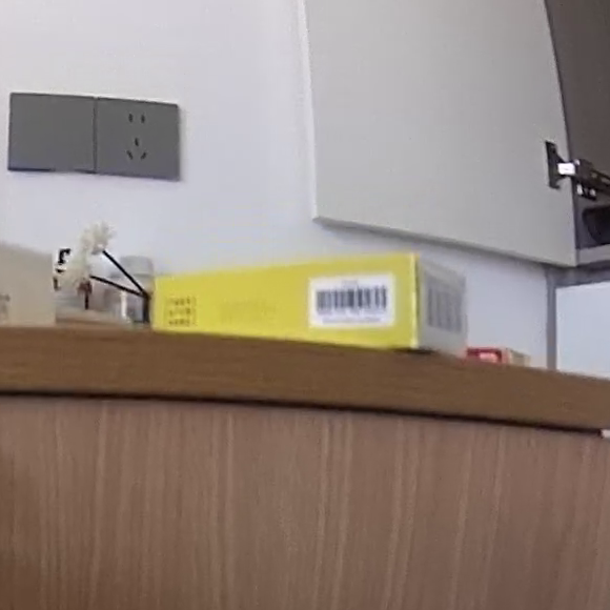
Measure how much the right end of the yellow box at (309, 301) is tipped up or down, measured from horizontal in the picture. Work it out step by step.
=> Ends: right (466, 304); left (152, 305)
Result: 0 degrees
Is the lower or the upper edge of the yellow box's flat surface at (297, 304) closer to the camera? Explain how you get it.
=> Normal (right, down, forward): x=-0.58, y=-0.14, z=-0.80
Result: lower
